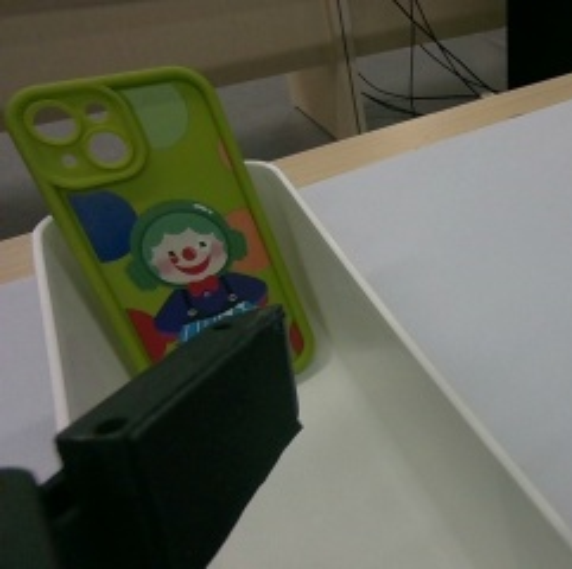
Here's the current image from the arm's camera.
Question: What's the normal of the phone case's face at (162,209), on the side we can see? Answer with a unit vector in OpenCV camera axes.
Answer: [0.18, 0.11, -0.98]

